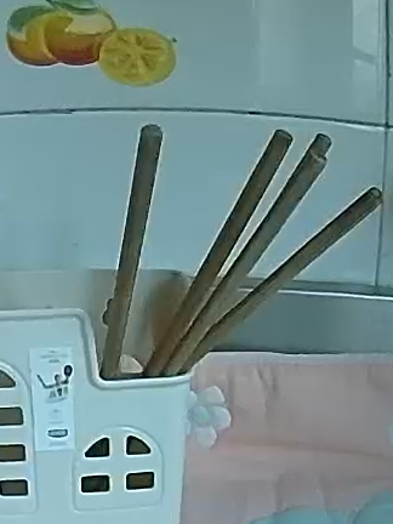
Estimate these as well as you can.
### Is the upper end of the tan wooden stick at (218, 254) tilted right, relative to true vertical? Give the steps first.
Ends: upper (287, 131); lower (148, 377)
Axis, lower to upper (right, down, forward): x=0.43, y=-0.79, z=-0.43
Up: x=0.03, y=-0.97, z=-0.23
Result: Yep

